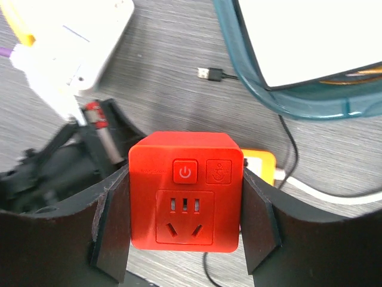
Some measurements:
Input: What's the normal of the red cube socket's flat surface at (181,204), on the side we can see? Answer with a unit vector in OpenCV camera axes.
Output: (-0.05, -0.01, -1.00)
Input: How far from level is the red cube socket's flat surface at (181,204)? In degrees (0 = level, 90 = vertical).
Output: 12 degrees.
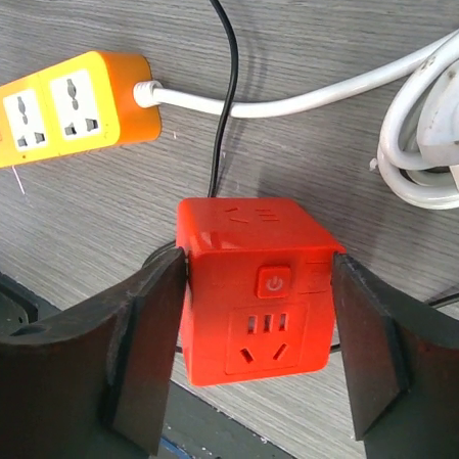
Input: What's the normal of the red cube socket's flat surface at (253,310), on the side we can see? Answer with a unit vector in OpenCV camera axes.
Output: (0.20, 0.34, -0.92)
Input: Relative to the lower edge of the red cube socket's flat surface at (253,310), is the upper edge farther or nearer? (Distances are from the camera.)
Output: Nearer.
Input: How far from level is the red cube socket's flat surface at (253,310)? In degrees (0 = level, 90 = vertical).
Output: 45 degrees.
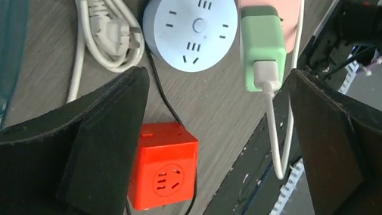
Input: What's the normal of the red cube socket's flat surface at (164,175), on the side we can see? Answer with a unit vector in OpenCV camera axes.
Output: (0.42, 0.28, -0.86)
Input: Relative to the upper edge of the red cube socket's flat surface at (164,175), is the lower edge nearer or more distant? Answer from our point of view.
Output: More distant.
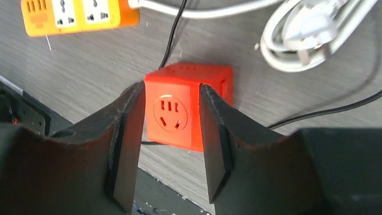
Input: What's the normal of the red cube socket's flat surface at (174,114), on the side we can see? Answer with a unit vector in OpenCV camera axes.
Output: (-0.41, 0.32, -0.85)
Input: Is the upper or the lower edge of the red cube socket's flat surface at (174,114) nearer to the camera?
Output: Upper.
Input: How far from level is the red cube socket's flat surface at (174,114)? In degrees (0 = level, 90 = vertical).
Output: 2 degrees.
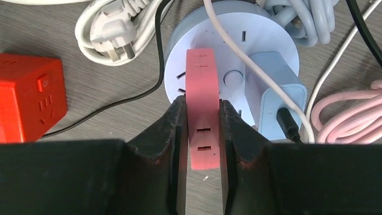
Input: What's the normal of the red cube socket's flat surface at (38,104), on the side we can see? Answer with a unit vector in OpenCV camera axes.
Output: (0.99, 0.09, -0.09)
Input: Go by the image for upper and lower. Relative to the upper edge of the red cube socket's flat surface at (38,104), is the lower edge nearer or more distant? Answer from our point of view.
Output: More distant.
